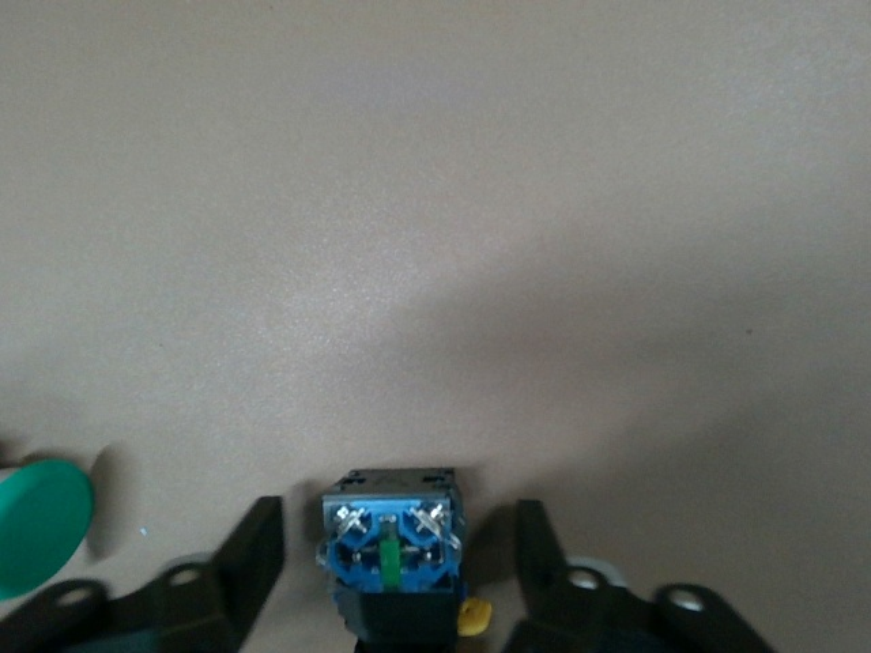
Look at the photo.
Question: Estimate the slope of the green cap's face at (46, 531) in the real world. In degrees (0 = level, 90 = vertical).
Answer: 84 deg

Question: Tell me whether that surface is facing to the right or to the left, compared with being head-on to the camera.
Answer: right

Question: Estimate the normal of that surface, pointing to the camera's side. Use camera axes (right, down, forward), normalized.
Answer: x=0.96, y=-0.18, z=-0.22

